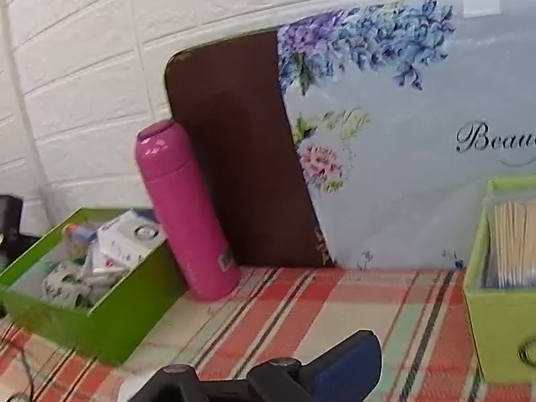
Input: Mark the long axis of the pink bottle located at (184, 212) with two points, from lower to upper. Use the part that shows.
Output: (222, 298) and (154, 124)
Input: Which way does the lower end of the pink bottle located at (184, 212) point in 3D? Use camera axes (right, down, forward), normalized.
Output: x=0.30, y=0.87, z=0.39
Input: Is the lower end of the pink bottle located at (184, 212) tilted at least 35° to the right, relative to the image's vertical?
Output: No
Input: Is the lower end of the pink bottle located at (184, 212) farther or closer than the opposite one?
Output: Farther
